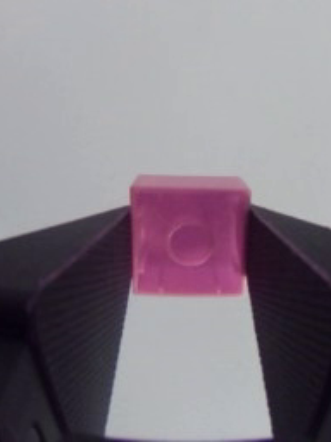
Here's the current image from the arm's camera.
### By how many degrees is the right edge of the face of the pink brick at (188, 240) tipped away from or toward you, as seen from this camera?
toward me by 2 degrees

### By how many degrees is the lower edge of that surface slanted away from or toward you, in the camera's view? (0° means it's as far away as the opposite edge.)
away from me by 18 degrees

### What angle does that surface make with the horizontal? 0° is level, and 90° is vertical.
14 degrees

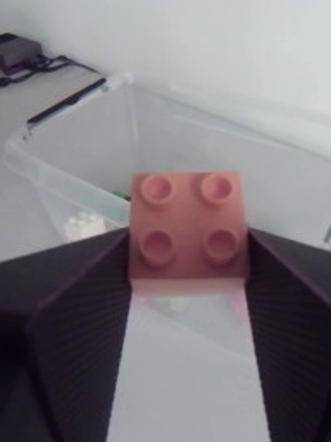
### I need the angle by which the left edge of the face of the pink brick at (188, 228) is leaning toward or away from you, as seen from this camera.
away from me by 3 degrees

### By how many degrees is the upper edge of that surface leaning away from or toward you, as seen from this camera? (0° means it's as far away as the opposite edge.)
away from me by 13 degrees

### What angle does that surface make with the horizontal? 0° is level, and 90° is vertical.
31 degrees

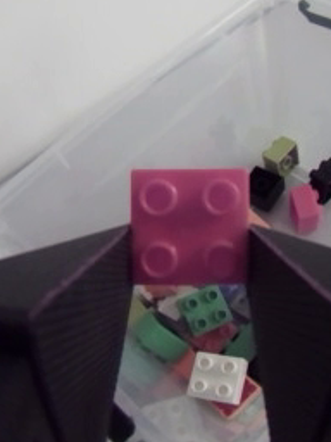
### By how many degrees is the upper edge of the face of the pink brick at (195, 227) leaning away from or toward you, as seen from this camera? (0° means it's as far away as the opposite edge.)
toward me by 6 degrees

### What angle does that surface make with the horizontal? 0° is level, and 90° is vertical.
36 degrees

